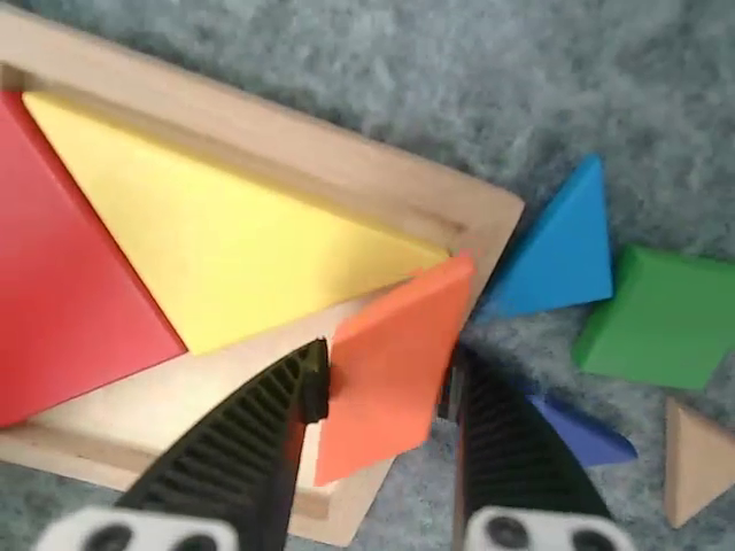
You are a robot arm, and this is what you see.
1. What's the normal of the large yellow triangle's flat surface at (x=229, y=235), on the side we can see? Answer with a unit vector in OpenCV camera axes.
[-0.03, 0.44, -0.90]
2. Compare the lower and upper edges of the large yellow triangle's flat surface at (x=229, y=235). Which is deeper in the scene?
the lower edge
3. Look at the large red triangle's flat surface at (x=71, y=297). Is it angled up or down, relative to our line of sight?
down
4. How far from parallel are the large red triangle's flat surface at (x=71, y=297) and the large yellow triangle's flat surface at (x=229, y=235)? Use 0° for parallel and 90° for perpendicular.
1 deg
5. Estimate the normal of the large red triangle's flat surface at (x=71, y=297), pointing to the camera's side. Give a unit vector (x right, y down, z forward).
[-0.05, 0.44, -0.90]
